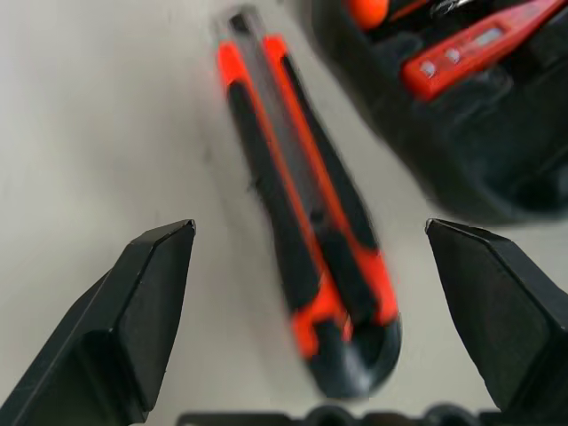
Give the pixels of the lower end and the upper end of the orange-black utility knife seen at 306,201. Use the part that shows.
374,393 and 237,8

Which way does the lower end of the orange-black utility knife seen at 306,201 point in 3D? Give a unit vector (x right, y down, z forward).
[0.31, 0.92, -0.23]

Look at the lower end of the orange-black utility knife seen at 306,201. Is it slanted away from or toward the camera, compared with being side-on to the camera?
Toward the camera.

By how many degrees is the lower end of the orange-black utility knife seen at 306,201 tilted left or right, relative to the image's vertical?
Right by 20°.

